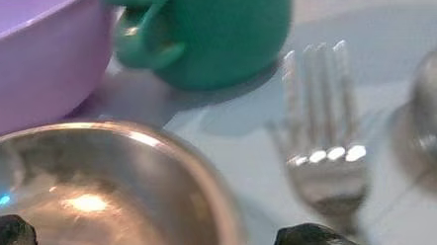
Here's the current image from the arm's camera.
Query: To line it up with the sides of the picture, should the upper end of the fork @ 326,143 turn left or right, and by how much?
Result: turn it right by 7°
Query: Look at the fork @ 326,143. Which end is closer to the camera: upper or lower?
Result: the lower end
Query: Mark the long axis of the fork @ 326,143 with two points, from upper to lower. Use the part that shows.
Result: 313,44 and 338,237
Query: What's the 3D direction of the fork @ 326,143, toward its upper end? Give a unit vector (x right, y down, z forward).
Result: (0.09, -0.52, 0.85)
